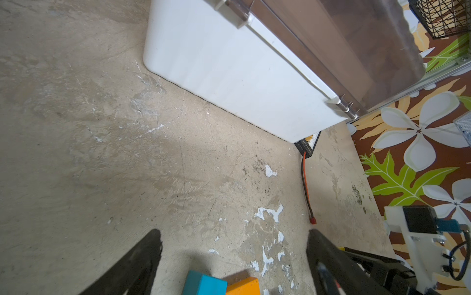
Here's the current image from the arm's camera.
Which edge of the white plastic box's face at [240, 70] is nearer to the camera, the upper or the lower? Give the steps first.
Normal (right, down, forward): (-0.07, 0.91, -0.41)
Result: upper
